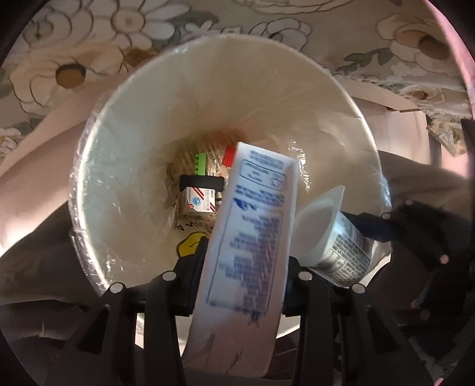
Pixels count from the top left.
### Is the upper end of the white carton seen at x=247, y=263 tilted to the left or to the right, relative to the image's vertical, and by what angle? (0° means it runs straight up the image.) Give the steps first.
Ends: upper x=268, y=146; lower x=221, y=376
Result: Right by 12 degrees

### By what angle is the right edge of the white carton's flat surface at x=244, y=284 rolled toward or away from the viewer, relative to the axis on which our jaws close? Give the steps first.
Normal (right, down, forward): (0.15, -0.48, -0.87)
Line between the fingertips: (1.00, 0.01, 0.00)
Result: Away by 8 degrees

